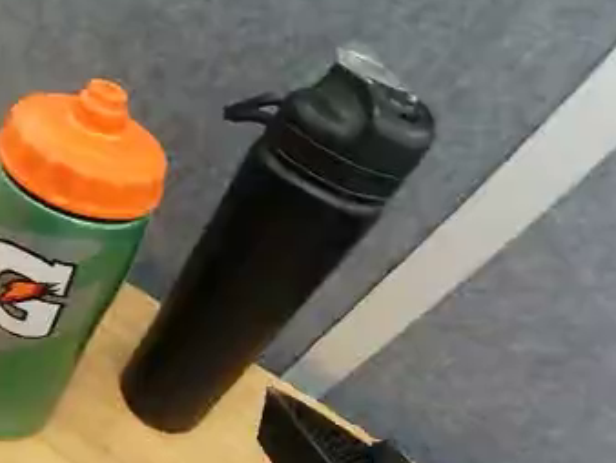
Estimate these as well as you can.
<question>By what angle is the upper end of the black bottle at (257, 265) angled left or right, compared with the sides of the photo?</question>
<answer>35 degrees right</answer>
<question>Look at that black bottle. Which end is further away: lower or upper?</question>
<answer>The lower end</answer>
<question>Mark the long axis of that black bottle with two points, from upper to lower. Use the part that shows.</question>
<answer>(396, 67) and (145, 421)</answer>
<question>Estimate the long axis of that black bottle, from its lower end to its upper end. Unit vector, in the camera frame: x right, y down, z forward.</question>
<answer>(0.53, -0.78, -0.33)</answer>
